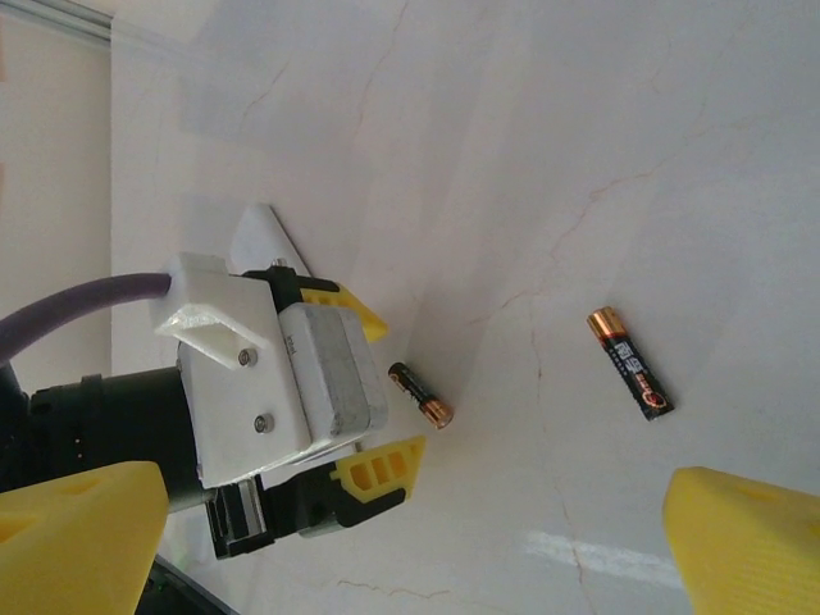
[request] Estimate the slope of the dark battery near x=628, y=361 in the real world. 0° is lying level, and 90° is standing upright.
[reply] 1 degree
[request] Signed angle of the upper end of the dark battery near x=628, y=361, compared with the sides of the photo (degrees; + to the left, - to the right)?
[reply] 32
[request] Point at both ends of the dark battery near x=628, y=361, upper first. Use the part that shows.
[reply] x=596, y=310 and x=662, y=415
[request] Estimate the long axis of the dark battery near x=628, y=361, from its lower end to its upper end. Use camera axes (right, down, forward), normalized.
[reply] (-0.39, -0.83, 0.40)
